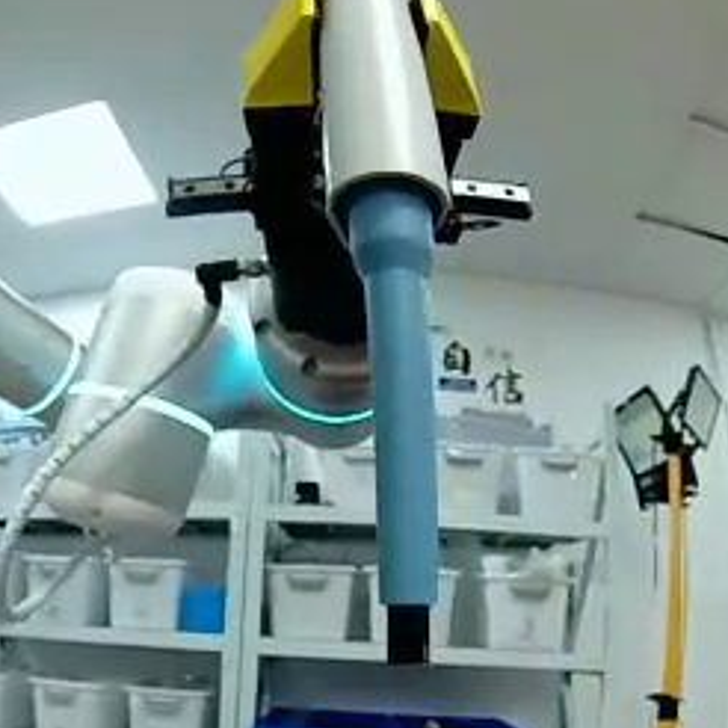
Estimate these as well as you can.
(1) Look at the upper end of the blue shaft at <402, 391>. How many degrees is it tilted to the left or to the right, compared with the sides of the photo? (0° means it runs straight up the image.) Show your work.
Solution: Ends: upper <385, 181>; lower <410, 605>
Result: Left by 3 degrees
